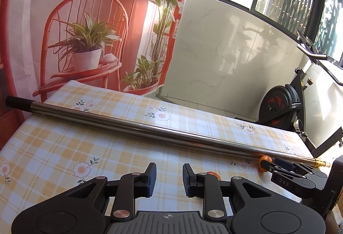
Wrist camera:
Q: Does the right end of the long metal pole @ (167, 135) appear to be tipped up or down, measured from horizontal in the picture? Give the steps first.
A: Ends: right (330, 164); left (5, 100)
Result: down
